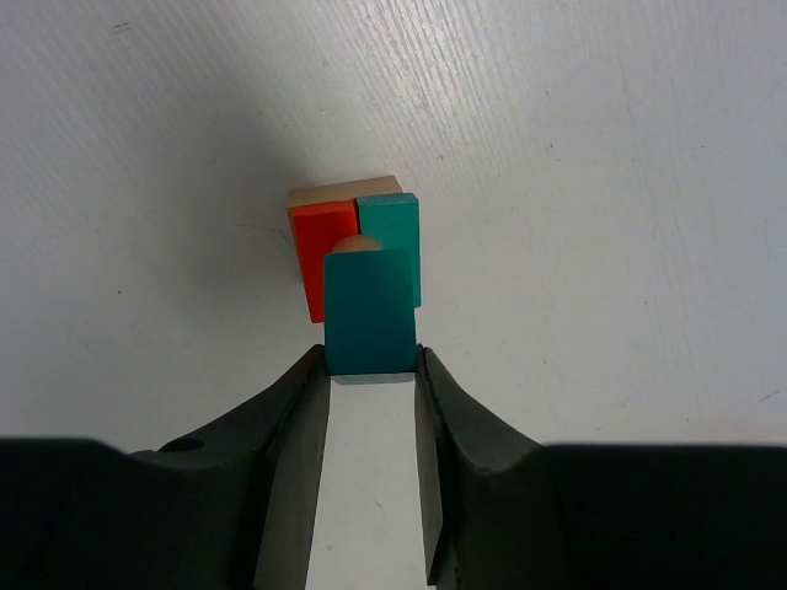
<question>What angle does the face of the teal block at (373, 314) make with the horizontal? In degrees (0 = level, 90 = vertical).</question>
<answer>38 degrees.</answer>
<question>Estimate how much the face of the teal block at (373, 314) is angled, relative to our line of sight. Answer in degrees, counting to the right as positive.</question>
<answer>-3</answer>
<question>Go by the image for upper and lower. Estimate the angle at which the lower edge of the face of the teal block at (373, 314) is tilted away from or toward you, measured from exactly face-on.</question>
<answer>7 degrees toward me.</answer>
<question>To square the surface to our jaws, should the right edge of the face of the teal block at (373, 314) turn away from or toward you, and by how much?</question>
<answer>Turn it 1 degree away from me.</answer>
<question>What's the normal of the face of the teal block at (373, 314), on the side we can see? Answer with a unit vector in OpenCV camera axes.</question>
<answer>(-0.02, -0.15, -0.99)</answer>
